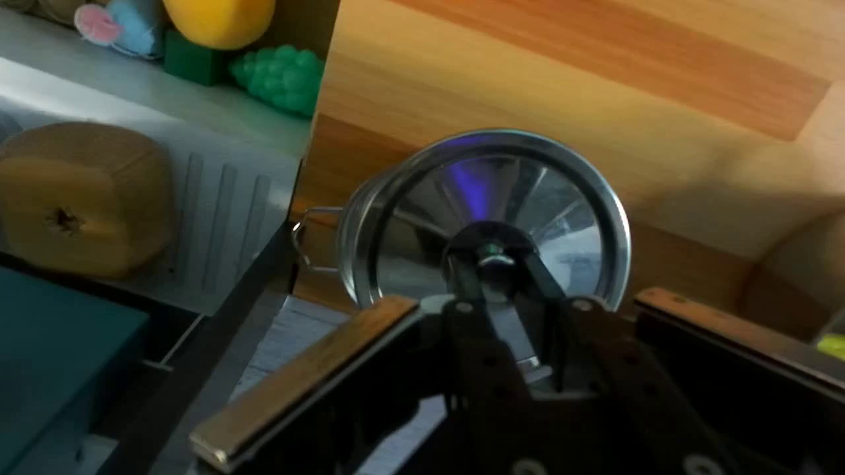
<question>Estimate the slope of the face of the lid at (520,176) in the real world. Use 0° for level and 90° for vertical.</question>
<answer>13 deg.</answer>
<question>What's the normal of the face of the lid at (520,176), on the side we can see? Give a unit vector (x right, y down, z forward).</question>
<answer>[0.02, 0.18, -0.98]</answer>
